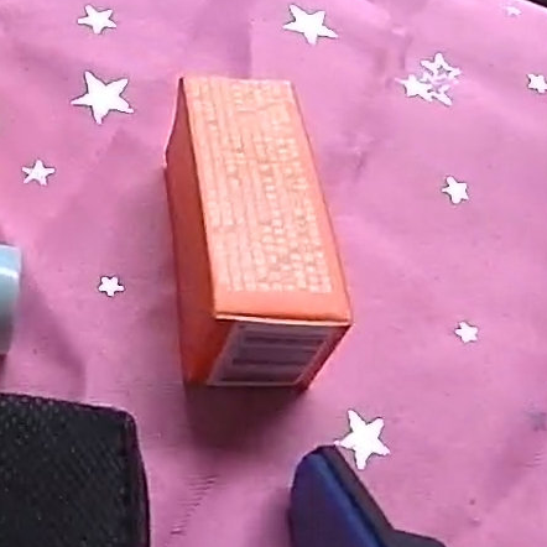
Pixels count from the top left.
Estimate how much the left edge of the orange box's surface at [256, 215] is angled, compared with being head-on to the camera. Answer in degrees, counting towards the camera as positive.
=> 16
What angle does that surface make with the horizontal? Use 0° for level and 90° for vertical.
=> 3 deg
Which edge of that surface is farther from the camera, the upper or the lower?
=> upper
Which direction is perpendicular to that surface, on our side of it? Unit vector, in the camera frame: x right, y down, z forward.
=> x=0.25, y=-0.56, z=-0.79
